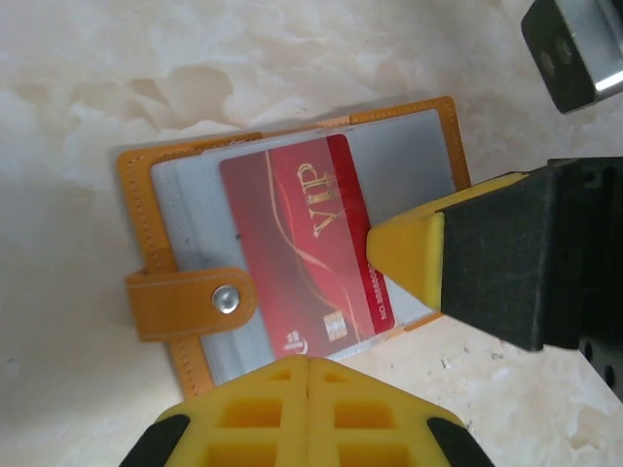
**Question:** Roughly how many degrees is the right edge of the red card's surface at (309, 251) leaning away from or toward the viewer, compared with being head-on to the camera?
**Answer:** away by 23 deg

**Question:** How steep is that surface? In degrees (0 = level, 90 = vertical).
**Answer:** 5 deg

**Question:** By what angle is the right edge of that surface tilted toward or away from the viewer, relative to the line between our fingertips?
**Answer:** away by 23 deg

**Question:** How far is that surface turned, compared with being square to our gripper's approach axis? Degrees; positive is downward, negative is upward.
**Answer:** -29

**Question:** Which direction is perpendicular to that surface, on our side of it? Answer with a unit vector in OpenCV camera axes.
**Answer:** (0.39, -0.06, -0.92)

